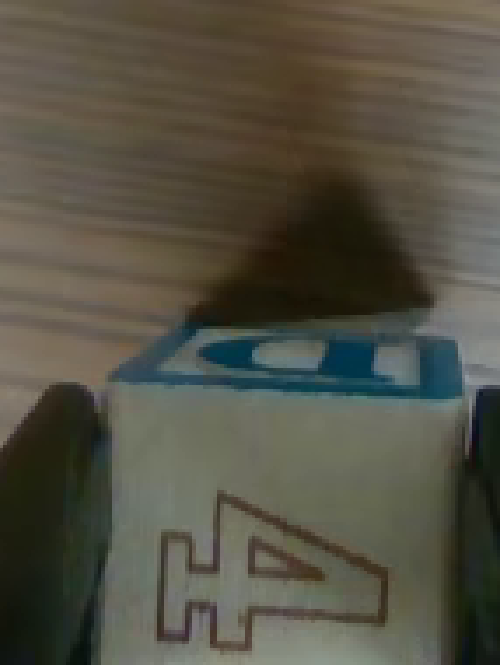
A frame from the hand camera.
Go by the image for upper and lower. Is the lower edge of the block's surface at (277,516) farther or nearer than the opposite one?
Farther.
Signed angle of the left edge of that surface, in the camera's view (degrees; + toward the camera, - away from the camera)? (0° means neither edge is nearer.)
-1
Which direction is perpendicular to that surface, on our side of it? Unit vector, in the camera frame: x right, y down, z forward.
(-0.05, 0.23, -0.97)
